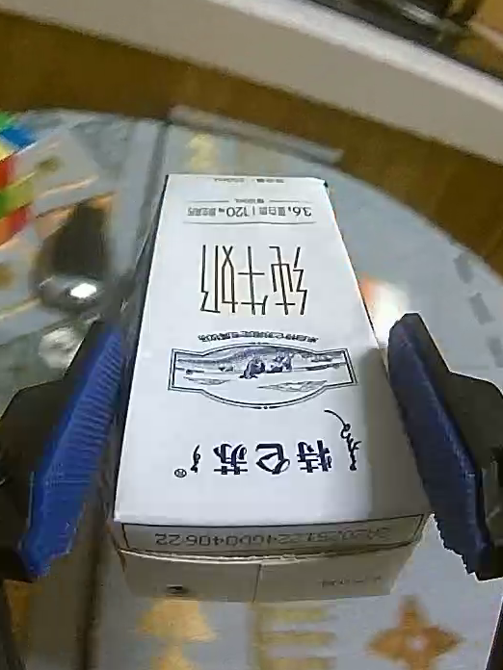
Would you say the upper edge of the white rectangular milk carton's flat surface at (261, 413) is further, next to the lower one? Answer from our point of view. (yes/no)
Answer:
yes
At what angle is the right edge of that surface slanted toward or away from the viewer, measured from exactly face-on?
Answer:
4° away
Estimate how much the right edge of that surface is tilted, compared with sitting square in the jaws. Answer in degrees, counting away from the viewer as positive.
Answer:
2
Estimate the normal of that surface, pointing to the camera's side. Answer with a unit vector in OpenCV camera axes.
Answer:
[0.04, -0.73, -0.68]
